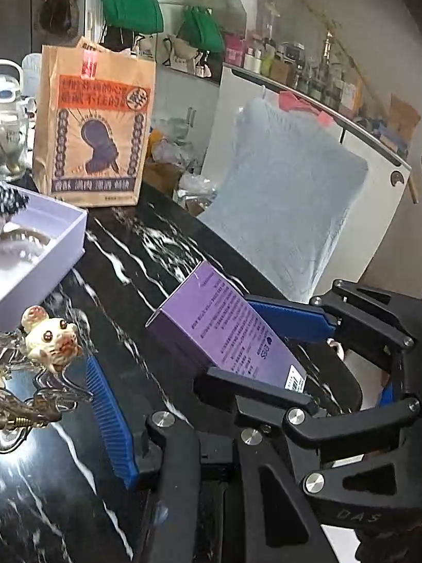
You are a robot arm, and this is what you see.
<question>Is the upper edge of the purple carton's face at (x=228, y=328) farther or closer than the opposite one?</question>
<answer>Farther</answer>
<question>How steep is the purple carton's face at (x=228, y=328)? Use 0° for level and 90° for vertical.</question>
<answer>13°</answer>
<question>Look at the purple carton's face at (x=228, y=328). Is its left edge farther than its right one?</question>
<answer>No</answer>
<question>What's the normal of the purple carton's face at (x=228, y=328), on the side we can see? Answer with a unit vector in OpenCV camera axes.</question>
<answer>[0.56, -0.57, -0.60]</answer>
